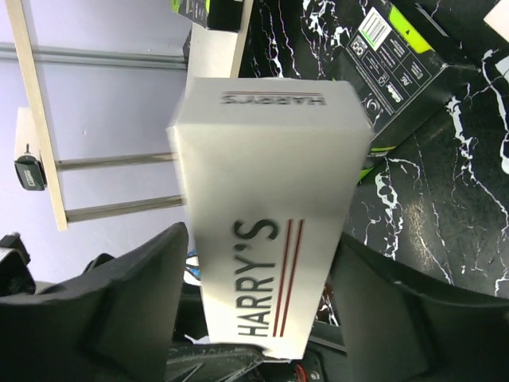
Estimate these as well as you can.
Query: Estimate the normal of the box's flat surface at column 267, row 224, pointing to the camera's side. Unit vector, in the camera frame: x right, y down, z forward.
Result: [-0.03, 0.66, -0.75]
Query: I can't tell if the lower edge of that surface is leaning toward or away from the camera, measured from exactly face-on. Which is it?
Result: away
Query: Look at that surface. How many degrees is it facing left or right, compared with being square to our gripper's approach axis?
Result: 2° left
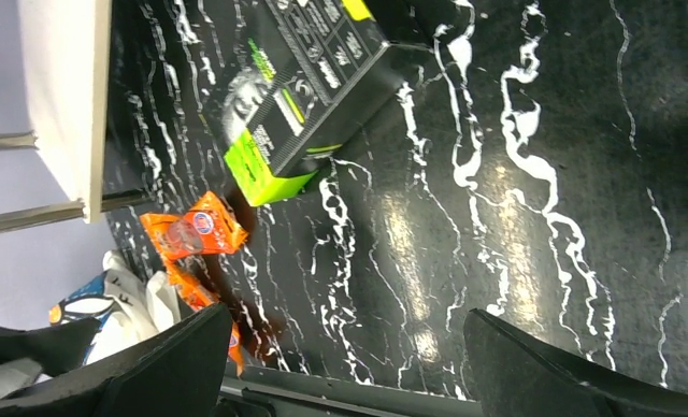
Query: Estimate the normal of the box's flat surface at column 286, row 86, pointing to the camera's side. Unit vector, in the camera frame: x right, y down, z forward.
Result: [-0.65, 0.21, -0.73]
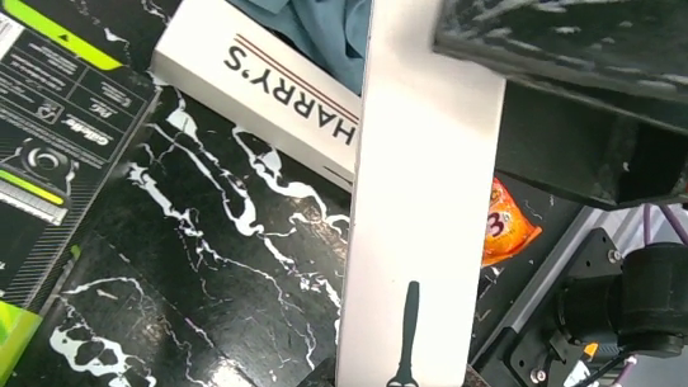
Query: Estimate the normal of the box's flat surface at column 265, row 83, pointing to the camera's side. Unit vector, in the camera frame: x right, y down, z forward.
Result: [0.40, -0.24, -0.88]
